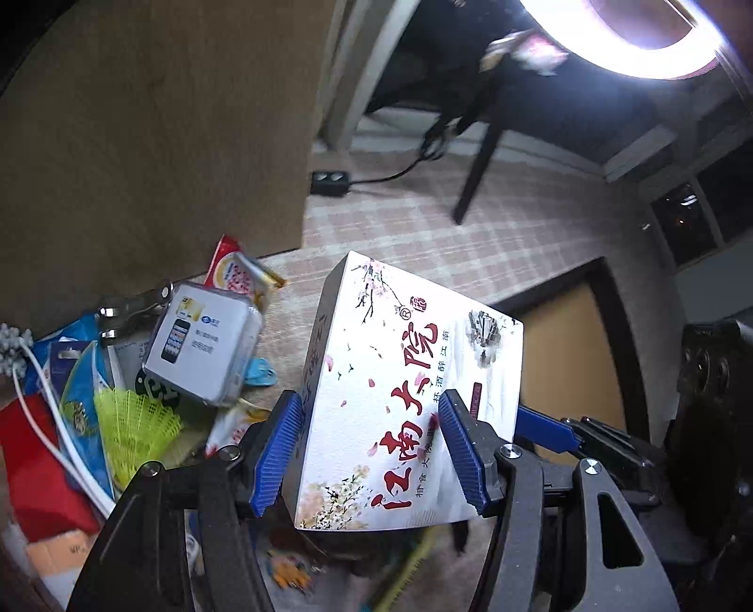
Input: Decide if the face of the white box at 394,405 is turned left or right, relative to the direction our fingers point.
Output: right
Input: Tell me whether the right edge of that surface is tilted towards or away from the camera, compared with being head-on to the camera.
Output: away from the camera
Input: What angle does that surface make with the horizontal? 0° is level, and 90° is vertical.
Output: 9 deg
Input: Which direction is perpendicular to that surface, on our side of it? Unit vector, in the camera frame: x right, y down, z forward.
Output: (0.44, -0.20, -0.88)
